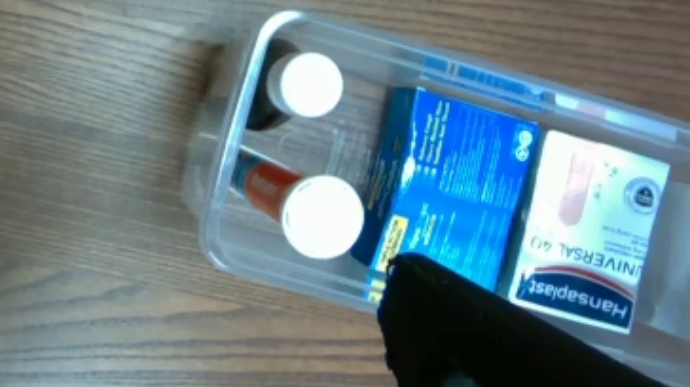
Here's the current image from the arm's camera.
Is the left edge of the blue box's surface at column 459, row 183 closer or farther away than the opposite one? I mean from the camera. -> Closer.
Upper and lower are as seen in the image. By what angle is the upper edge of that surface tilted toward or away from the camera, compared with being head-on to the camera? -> Toward the camera by 9°.
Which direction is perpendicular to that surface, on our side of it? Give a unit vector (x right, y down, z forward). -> [0.45, 0.15, -0.88]
